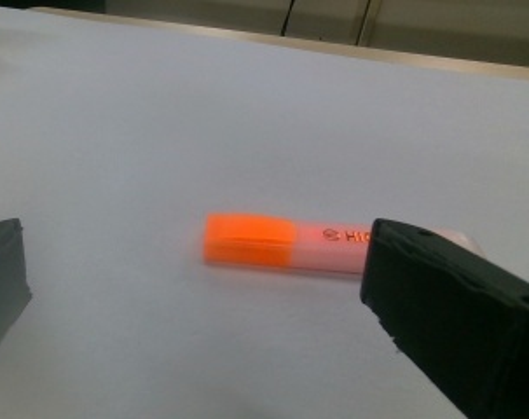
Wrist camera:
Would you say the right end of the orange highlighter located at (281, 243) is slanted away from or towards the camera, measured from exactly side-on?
Away

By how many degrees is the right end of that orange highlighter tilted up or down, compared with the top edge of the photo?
7° down

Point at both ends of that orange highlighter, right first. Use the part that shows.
(368, 253) and (205, 234)

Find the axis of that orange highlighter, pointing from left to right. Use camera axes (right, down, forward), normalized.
(0.99, 0.11, 0.09)

